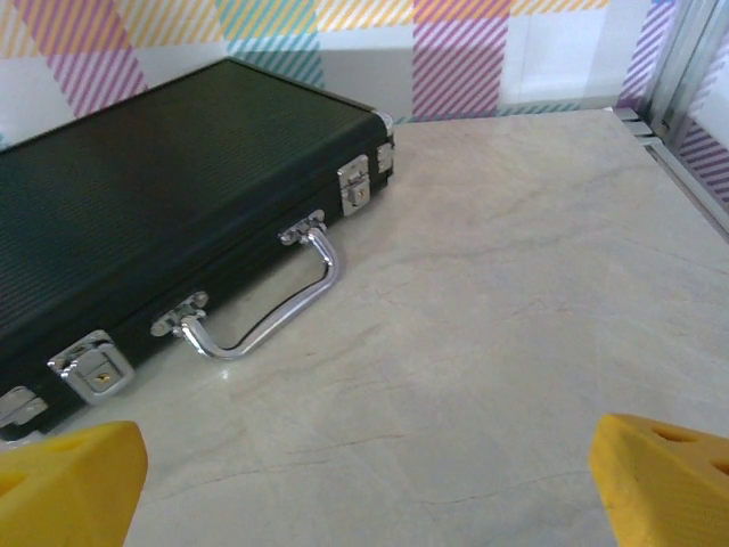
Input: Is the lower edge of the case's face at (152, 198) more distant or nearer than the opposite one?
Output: Nearer.
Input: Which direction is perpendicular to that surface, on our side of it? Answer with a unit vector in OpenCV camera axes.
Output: [-0.05, -0.68, -0.73]
